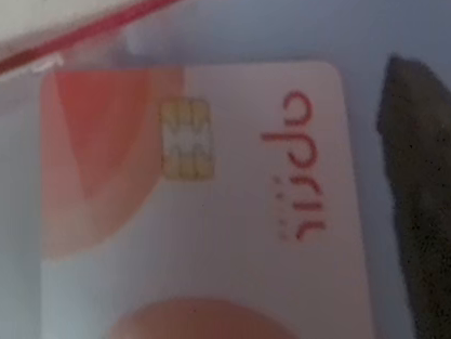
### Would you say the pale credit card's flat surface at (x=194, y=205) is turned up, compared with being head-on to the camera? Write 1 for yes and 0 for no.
0

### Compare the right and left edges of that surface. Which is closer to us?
The right edge.

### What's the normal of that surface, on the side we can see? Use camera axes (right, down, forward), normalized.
(-0.19, 0.25, -0.95)

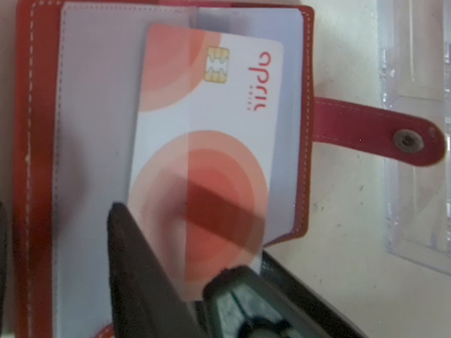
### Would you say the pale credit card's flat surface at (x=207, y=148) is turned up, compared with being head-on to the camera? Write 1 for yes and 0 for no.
0

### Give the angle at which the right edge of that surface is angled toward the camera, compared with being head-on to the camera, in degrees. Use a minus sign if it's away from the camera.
-39

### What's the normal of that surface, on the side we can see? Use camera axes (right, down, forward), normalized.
(0.63, 0.34, -0.70)

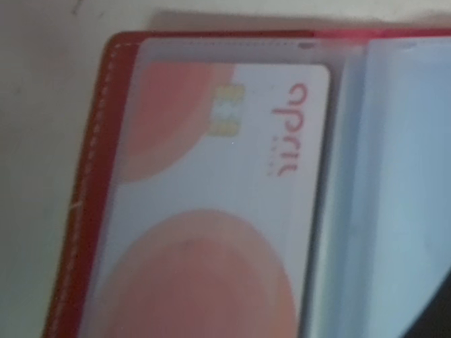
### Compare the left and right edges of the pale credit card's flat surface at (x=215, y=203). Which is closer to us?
The right edge.

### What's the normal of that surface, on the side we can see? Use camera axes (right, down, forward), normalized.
(-0.72, 0.12, -0.68)

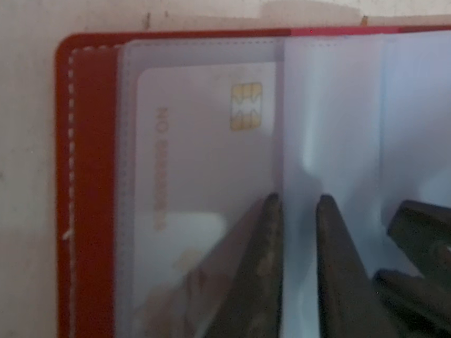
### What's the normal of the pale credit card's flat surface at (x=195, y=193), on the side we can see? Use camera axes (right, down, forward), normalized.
(0.26, 0.37, -0.89)

